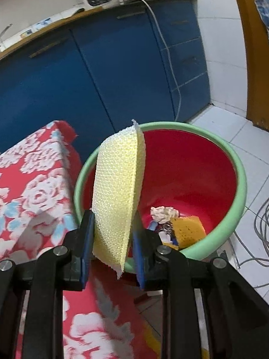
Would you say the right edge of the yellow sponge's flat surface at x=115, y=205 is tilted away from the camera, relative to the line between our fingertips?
No.

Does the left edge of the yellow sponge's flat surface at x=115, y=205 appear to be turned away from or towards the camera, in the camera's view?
Away.

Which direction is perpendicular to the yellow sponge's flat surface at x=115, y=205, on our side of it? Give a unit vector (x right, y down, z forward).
(-0.57, -0.02, -0.82)

